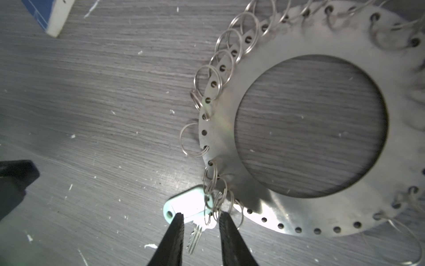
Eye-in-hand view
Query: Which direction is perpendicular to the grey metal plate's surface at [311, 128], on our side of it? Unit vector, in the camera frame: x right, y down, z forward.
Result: x=-0.21, y=0.12, z=-0.97
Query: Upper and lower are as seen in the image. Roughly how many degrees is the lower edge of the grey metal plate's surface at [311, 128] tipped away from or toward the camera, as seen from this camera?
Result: 6 degrees away
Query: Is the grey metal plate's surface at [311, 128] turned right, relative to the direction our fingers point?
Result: No
